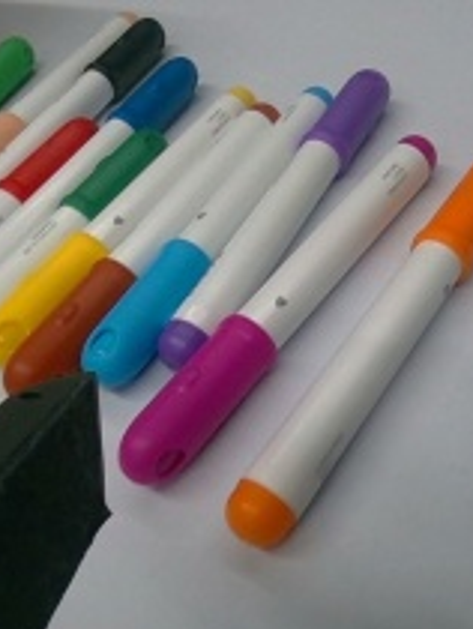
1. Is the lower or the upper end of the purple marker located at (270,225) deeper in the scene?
The upper end
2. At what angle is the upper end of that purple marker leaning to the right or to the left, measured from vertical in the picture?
37 degrees to the right
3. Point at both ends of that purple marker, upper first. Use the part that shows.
(382,77) and (166,364)
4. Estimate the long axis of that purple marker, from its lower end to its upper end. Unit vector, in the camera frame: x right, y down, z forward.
[0.50, -0.70, 0.50]
